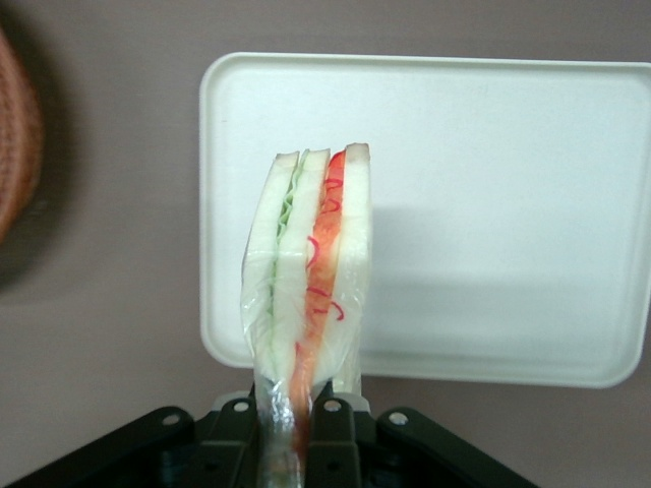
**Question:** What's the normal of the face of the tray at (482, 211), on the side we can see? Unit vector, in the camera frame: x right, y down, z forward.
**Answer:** x=-0.06, y=0.13, z=-0.99

